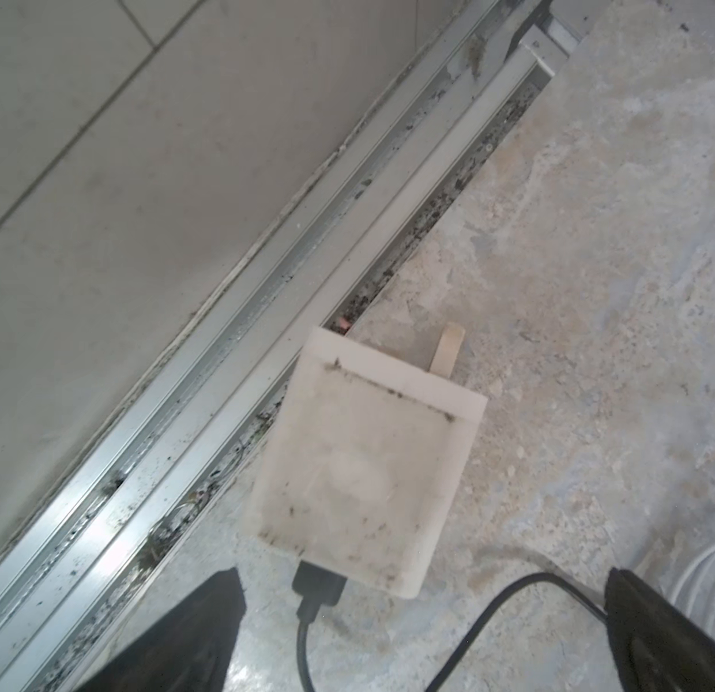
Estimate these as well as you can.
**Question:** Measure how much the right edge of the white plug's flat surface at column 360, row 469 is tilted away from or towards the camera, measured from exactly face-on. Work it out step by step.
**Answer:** Normal (right, down, forward): [-0.12, -0.06, -0.99]
Result: 6° towards

